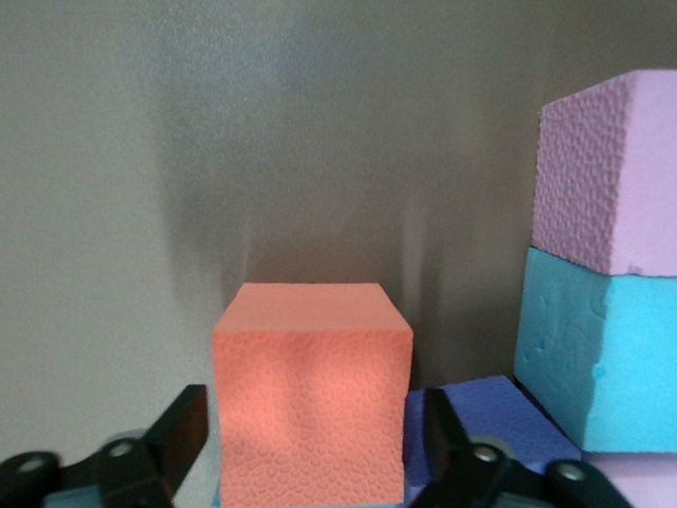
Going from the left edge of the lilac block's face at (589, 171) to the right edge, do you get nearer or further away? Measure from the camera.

nearer

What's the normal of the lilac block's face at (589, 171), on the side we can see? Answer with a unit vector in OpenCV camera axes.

[-1.00, 0.00, 0.03]

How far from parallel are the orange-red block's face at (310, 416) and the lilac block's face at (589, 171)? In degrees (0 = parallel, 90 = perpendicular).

85 deg

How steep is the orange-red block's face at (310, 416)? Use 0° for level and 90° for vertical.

1 deg

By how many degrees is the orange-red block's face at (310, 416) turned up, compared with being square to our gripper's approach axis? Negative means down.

-6

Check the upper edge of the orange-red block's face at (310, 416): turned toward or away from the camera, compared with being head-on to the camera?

toward

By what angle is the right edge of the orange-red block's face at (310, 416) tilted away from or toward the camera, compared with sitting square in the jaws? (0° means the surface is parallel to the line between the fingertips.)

4 deg away

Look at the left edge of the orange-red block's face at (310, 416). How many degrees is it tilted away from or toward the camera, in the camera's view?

0 deg

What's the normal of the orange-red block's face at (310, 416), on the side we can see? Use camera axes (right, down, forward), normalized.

[0.06, 0.17, -0.98]

